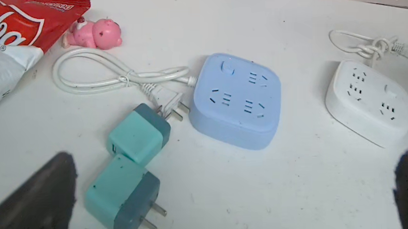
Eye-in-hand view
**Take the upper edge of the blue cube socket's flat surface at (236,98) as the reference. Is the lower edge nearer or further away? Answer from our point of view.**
Nearer

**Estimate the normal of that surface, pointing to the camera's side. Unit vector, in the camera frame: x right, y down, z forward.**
(0.18, -0.61, -0.77)

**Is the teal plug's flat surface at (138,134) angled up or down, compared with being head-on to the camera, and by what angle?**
30 degrees up

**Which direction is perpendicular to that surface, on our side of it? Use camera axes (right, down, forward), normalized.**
(0.16, -0.55, -0.82)

